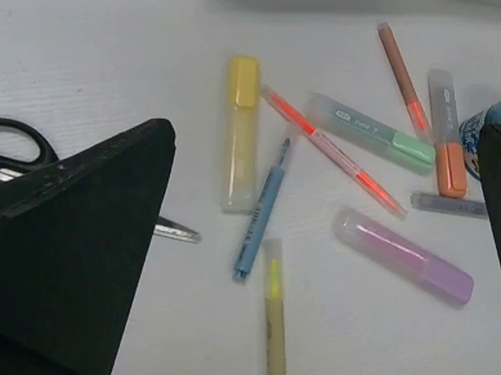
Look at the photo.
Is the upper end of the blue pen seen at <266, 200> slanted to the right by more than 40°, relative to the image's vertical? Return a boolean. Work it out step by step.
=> Ends: upper <293, 127>; lower <238, 280>
Result: False
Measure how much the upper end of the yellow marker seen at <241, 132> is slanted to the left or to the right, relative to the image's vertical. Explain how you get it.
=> Ends: upper <245, 56>; lower <237, 212>
Result: Right by 3°.
